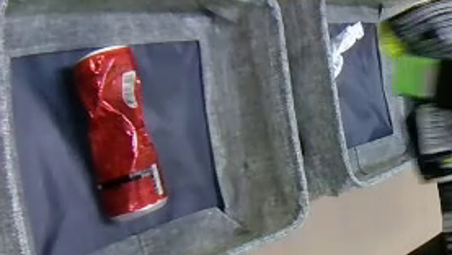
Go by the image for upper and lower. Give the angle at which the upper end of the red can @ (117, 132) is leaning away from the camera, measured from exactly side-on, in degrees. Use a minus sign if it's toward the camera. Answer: 0
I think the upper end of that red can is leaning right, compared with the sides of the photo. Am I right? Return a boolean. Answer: false
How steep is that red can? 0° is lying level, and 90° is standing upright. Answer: 1°
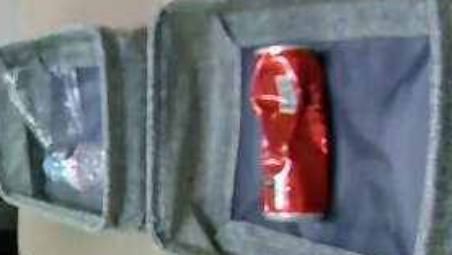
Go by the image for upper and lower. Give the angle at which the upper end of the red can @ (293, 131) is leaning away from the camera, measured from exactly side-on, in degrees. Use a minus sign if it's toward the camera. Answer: 7
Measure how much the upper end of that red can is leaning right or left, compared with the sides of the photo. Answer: 7° left
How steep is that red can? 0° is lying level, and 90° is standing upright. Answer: 1°
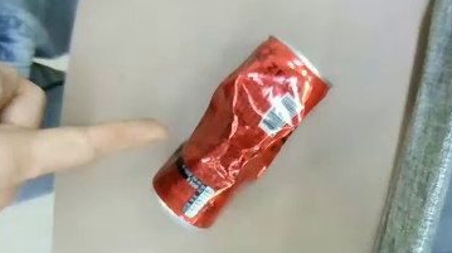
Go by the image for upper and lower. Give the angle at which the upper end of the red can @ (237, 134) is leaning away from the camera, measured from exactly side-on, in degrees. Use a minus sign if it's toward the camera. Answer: -7
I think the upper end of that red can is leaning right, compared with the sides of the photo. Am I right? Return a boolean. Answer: true
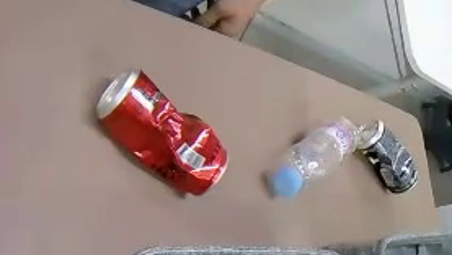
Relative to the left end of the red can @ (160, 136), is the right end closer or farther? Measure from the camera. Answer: farther
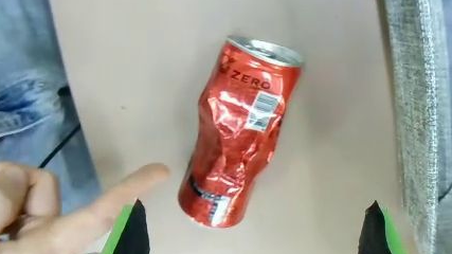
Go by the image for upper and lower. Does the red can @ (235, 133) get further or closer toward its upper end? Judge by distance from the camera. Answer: closer
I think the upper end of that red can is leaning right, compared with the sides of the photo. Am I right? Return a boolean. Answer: true
